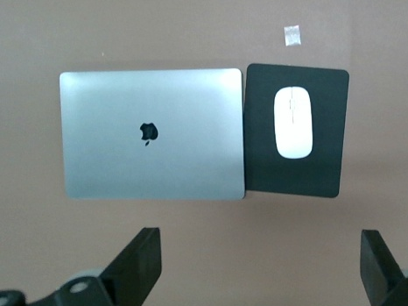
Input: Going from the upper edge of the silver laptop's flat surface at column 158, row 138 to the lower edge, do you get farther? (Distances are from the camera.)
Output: Yes
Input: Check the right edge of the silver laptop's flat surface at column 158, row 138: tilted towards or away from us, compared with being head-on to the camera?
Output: Towards
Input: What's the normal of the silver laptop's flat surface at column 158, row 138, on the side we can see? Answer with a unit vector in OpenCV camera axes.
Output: [-0.28, 0.20, -0.94]
